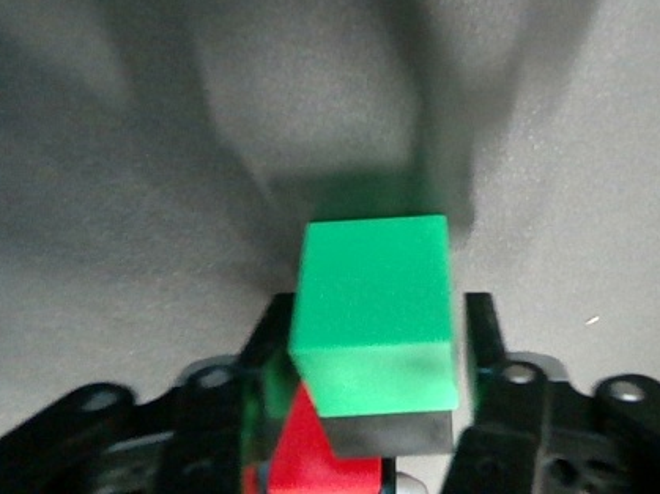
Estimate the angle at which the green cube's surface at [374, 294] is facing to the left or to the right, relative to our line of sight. left by 7°
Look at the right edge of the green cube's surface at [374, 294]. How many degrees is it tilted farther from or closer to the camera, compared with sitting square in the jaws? closer by 2°
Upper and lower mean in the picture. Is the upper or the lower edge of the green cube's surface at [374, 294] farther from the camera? upper
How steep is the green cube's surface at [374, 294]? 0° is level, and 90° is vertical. 85°
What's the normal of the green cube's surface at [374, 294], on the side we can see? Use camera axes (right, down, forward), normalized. x=-0.15, y=-0.65, z=-0.74
